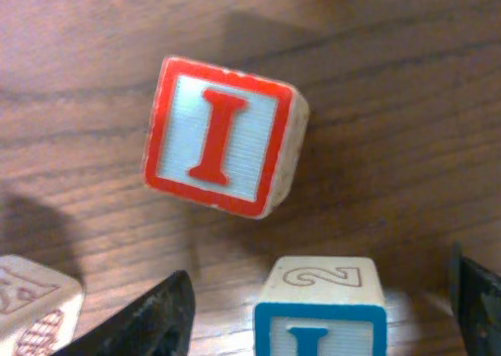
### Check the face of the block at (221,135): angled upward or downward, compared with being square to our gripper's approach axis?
upward

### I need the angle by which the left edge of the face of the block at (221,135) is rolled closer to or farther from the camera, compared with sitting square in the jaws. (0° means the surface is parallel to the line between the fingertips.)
4° farther from the camera

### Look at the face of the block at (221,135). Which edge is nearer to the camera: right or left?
the right edge

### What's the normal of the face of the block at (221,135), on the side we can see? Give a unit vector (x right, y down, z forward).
[-0.26, 0.08, -0.96]

